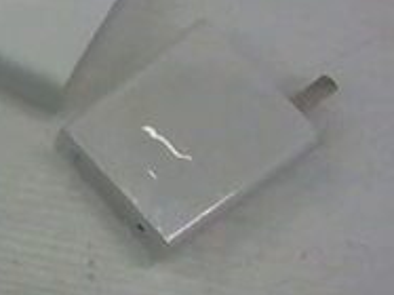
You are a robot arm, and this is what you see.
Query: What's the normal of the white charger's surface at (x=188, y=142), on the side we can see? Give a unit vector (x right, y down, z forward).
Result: x=0.22, y=-0.23, z=-0.95
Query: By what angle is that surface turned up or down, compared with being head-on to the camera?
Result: up by 14°
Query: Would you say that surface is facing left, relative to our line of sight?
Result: no
